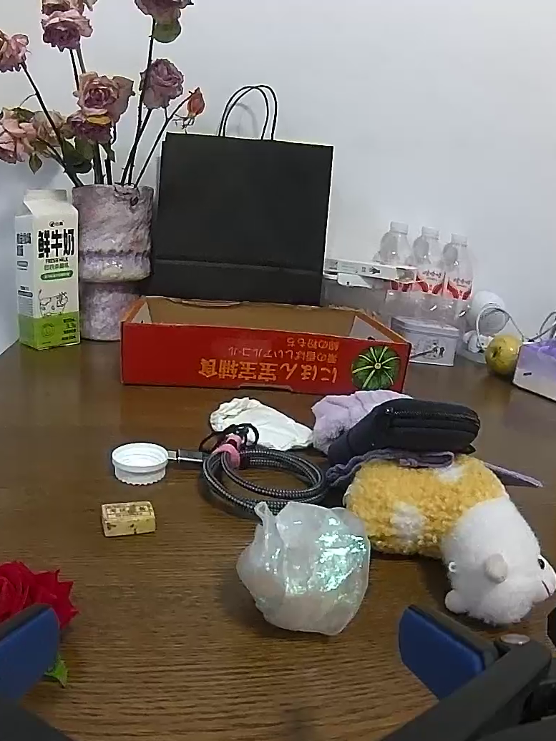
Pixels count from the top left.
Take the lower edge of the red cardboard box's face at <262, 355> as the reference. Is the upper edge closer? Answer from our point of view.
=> Yes
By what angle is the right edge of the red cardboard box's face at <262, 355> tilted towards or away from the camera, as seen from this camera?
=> Away by 6 deg
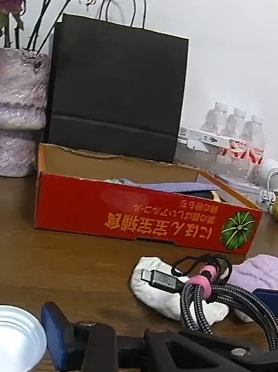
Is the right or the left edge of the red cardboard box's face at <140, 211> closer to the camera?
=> Left
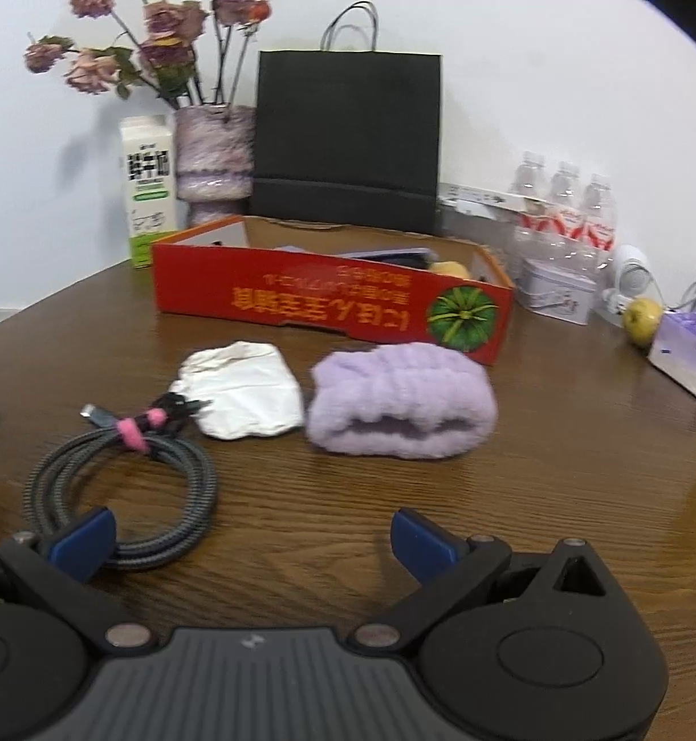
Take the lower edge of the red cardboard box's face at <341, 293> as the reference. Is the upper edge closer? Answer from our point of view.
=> Yes
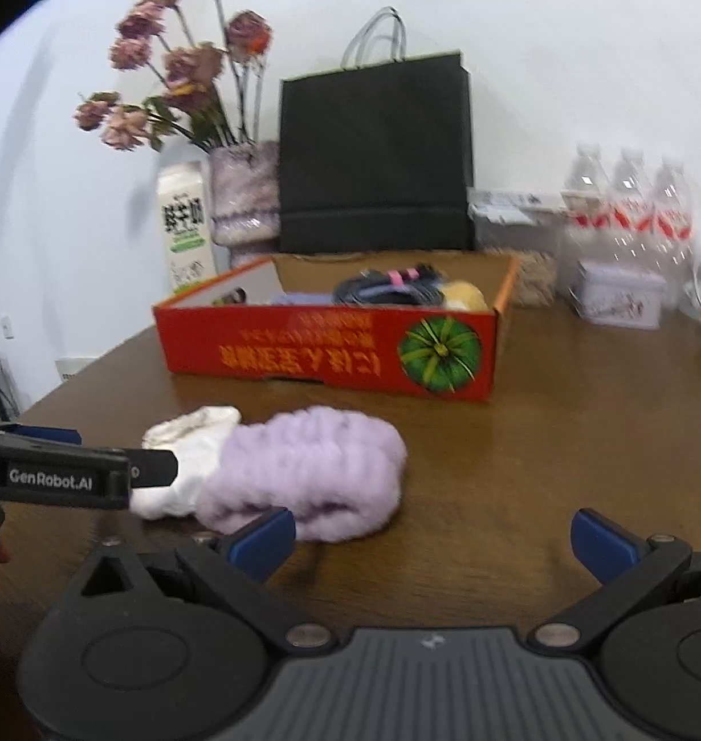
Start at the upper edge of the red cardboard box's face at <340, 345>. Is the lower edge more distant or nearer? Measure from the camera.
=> More distant
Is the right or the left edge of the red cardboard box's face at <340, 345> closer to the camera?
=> Right
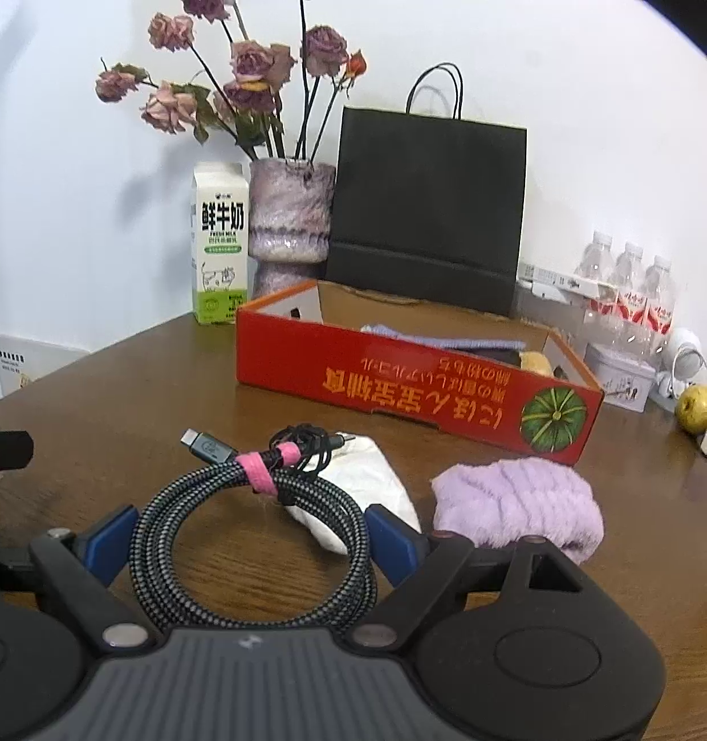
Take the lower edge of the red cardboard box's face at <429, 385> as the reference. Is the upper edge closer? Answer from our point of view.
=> Yes
